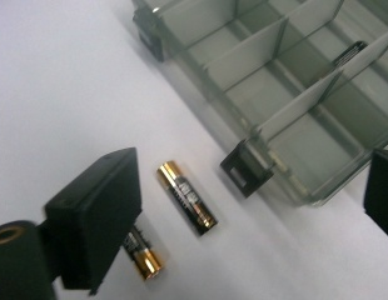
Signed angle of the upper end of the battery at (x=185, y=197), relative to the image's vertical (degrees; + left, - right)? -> 37
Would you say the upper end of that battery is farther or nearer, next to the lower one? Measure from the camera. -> farther
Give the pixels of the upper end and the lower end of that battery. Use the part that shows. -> (x=161, y=164) and (x=210, y=229)
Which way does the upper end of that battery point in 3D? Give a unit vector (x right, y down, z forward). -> x=-0.59, y=-0.74, z=0.34
